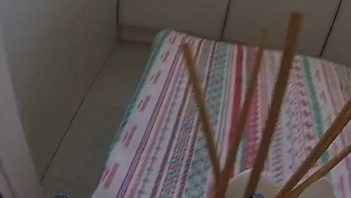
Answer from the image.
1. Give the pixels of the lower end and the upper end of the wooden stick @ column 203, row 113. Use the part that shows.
column 220, row 185 and column 184, row 42
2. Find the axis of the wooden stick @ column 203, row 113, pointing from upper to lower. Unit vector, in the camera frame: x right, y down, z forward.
[0.25, 0.96, 0.07]
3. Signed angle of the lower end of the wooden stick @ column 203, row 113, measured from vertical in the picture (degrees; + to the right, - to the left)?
14
